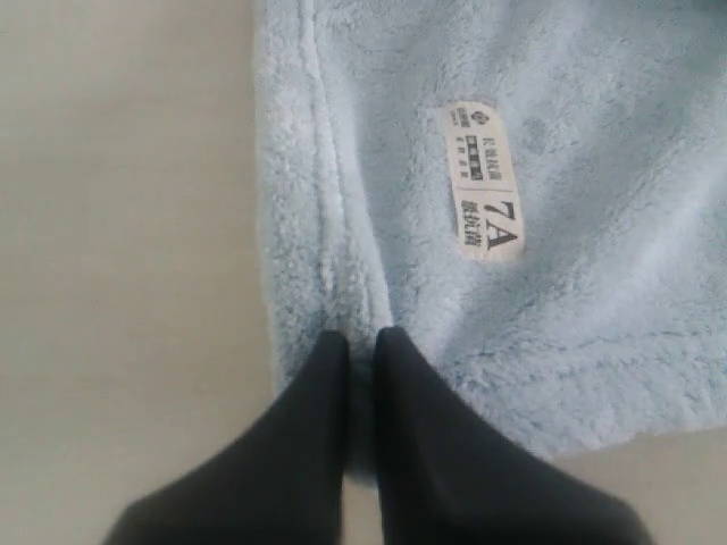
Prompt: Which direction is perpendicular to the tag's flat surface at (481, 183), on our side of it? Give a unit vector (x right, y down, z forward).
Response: x=0.14, y=-0.33, z=-0.93

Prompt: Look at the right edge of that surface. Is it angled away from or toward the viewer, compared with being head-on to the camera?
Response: away from the viewer

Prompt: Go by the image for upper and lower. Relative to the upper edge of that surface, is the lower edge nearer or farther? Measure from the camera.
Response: nearer

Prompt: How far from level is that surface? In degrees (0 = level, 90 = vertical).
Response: 12 deg

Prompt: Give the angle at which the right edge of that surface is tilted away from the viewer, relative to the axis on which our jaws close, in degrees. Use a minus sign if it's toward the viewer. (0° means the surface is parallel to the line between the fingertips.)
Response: 8

